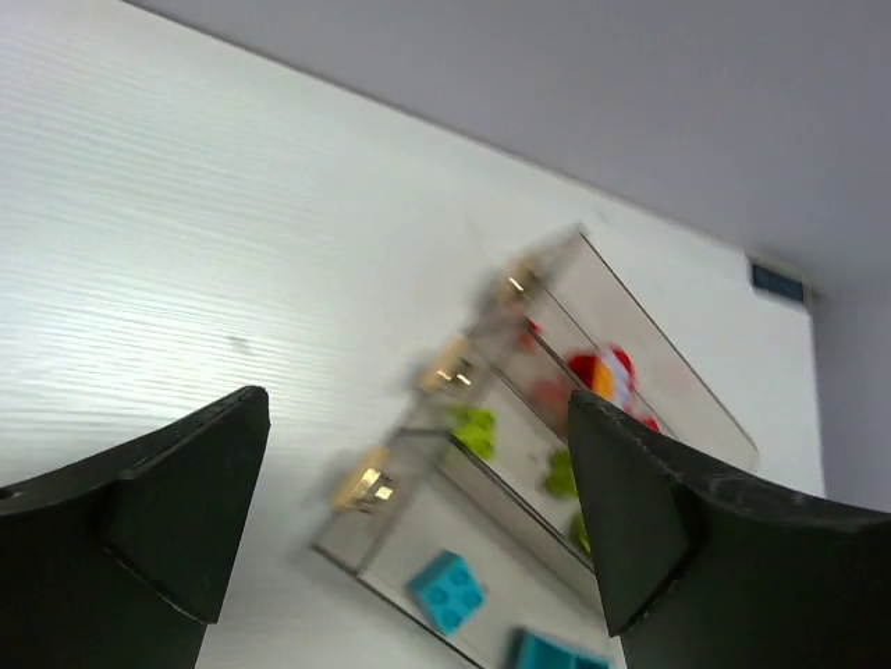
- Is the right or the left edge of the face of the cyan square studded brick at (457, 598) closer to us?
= left
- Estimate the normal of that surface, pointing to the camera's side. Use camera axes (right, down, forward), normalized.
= x=0.48, y=-0.17, z=-0.86
